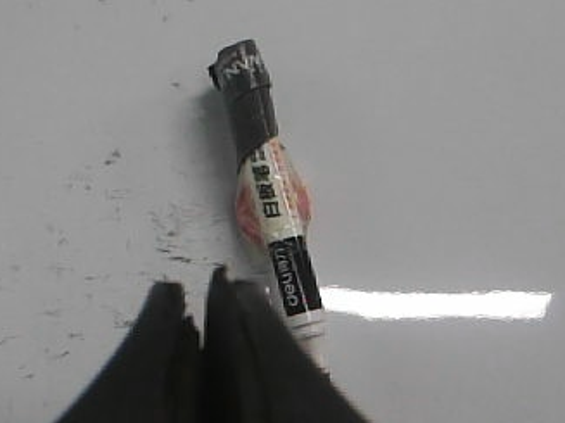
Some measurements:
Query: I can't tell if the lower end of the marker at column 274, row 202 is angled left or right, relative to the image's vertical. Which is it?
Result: right
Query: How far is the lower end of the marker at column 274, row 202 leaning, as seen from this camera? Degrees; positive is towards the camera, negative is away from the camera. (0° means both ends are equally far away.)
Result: 7
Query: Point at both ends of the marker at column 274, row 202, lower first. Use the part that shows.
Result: column 316, row 368 and column 234, row 43
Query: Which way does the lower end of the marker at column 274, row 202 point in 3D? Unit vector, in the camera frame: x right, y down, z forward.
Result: [0.24, 0.96, -0.11]
